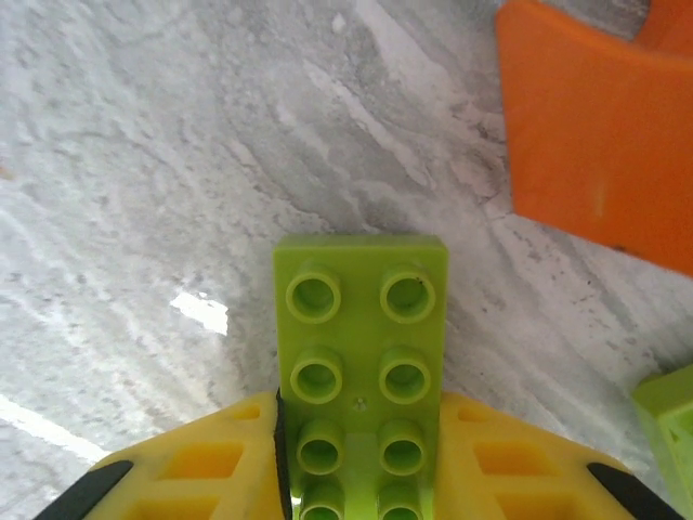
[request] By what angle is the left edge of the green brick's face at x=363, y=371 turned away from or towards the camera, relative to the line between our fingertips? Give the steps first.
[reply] Normal (right, down, forward): (-0.06, 0.24, -0.97)
Line between the fingertips: (1.00, 0.00, -0.03)
Result: Away from the camera by 2 degrees.
